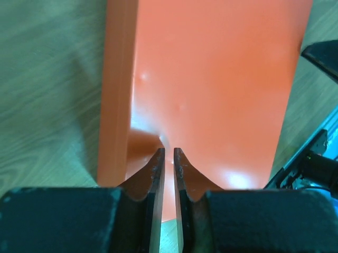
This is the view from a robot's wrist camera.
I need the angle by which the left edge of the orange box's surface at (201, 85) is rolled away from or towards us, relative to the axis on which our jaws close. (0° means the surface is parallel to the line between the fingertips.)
Towards by 33 degrees.
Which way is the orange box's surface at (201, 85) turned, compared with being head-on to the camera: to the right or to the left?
Right.
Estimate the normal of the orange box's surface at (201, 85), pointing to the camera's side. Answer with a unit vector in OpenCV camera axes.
[0.54, 0.23, -0.81]
